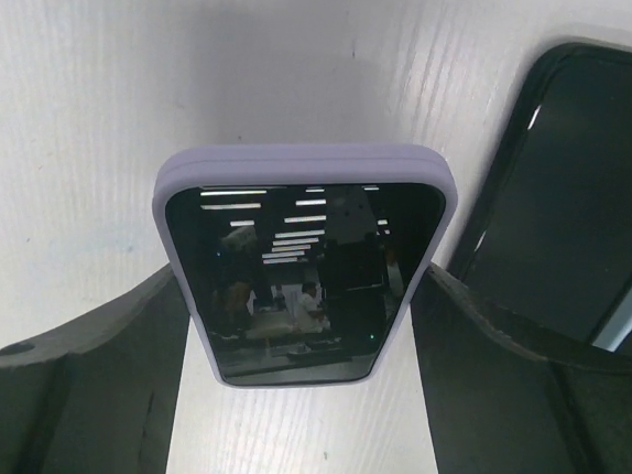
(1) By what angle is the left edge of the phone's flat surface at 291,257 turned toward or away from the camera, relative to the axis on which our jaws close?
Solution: toward by 4°
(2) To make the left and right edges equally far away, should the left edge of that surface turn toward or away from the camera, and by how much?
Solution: turn it away from the camera by 4°
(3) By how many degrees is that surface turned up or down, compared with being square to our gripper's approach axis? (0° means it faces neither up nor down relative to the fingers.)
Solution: up by 3°
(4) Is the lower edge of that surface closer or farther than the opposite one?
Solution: farther
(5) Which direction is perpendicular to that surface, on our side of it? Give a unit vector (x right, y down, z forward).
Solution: [0.08, 0.77, -0.63]
